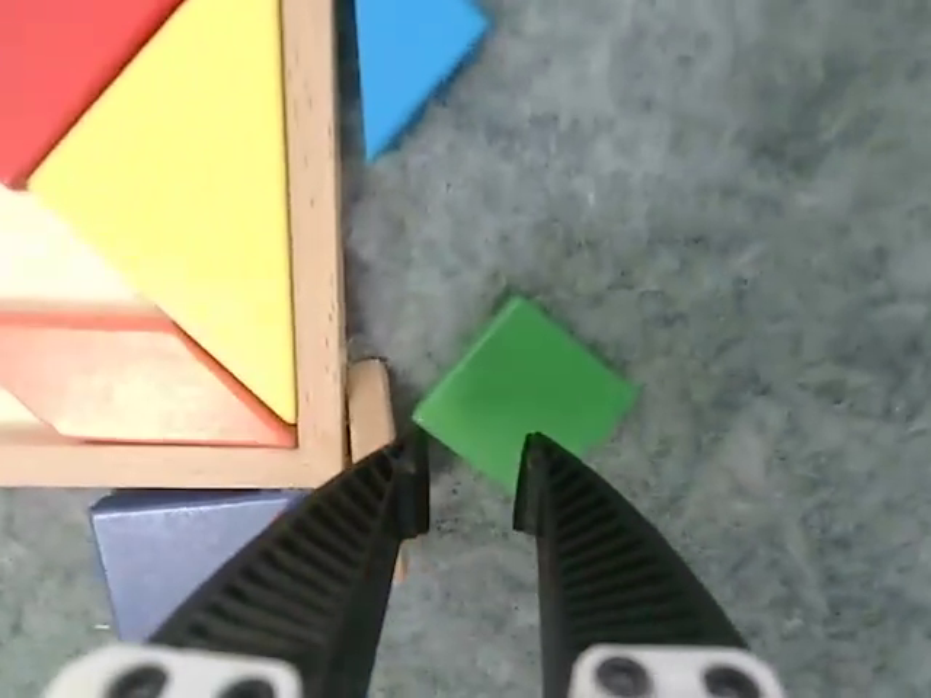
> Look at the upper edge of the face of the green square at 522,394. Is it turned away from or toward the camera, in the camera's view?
Toward
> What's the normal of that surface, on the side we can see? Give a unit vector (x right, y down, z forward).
(0.03, 0.23, -0.97)
